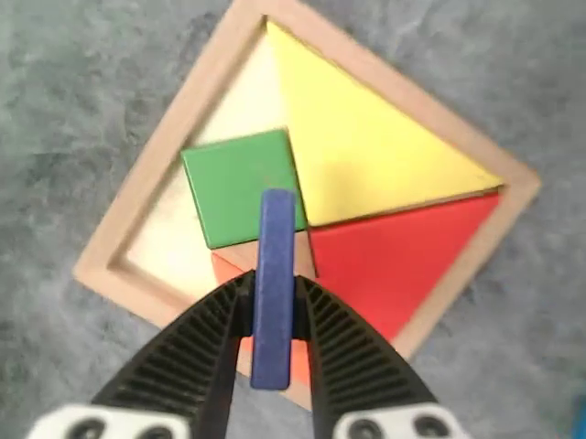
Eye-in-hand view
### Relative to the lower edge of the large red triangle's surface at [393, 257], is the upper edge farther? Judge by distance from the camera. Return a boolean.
False

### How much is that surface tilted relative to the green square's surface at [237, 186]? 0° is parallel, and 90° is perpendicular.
2°.

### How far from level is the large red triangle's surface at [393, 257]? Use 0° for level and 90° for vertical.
2°.

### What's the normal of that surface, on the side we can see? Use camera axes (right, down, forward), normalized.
x=0.02, y=0.20, z=-0.98

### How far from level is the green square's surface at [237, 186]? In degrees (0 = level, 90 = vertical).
0°.

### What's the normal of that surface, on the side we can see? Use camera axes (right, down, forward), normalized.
x=0.03, y=0.17, z=-0.99

